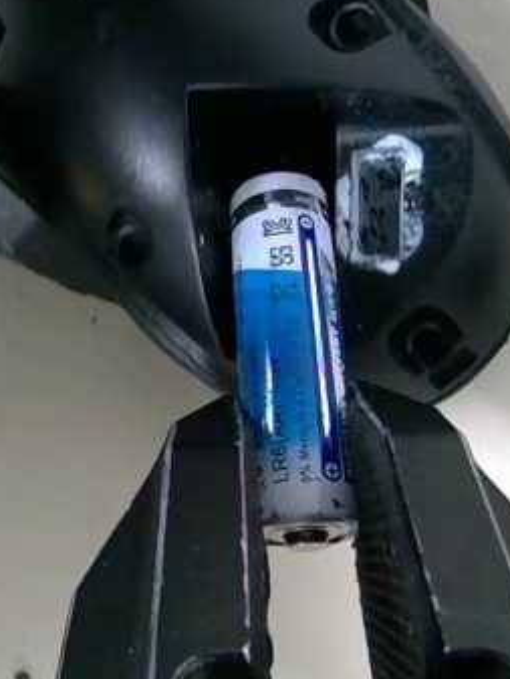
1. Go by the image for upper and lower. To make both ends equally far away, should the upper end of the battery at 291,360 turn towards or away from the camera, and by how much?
Turn it 28 degrees towards the camera
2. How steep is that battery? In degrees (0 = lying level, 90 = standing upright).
25 degrees
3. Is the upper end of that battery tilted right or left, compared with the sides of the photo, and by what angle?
4 degrees left
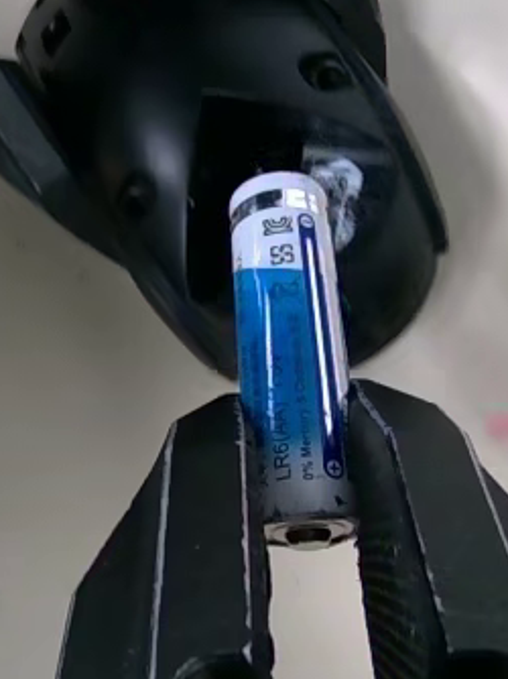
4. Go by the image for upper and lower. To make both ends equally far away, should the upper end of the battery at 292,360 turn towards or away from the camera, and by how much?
Turn it 37 degrees towards the camera
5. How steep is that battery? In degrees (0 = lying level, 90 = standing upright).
25 degrees
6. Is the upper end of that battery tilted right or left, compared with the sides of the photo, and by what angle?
6 degrees left
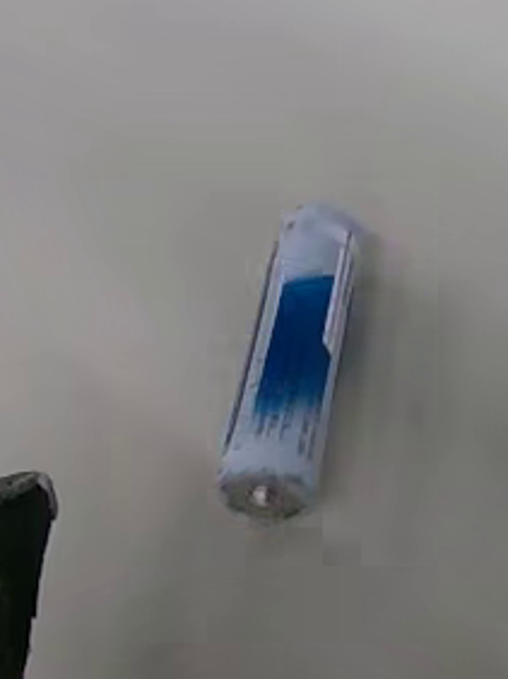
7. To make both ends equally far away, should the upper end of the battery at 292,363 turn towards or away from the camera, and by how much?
Turn it 37 degrees towards the camera
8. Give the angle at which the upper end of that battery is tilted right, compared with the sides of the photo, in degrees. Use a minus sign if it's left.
11
